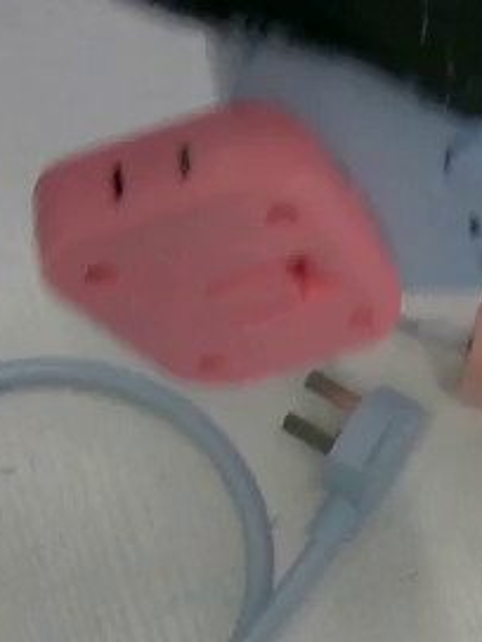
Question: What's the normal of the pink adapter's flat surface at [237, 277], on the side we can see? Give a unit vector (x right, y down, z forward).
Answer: x=0.10, y=0.81, z=-0.58

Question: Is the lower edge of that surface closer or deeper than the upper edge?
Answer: deeper

